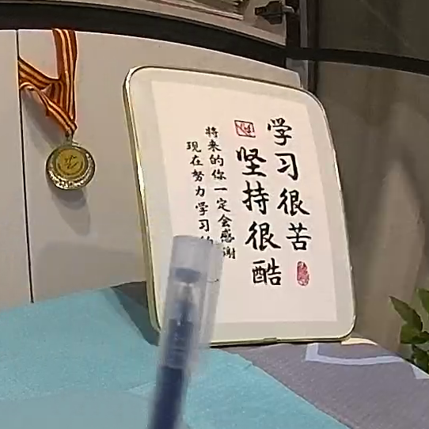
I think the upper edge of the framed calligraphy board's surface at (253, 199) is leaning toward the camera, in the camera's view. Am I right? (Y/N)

N

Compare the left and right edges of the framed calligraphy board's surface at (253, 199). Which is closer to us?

Left

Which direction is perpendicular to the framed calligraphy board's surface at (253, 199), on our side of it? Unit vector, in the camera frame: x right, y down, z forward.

(0.41, -0.25, -0.88)

